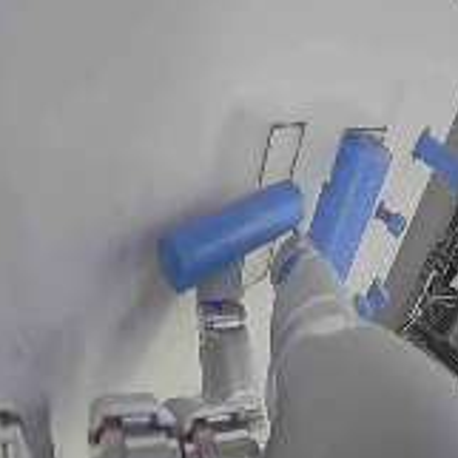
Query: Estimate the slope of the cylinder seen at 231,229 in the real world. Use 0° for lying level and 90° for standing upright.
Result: 6 deg
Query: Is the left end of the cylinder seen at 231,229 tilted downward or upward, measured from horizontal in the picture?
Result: down
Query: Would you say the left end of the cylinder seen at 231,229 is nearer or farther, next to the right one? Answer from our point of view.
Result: nearer
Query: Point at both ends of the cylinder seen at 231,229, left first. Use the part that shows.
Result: 160,265 and 302,197
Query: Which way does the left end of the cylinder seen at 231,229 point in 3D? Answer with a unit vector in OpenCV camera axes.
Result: (-0.80, 0.31, -0.51)
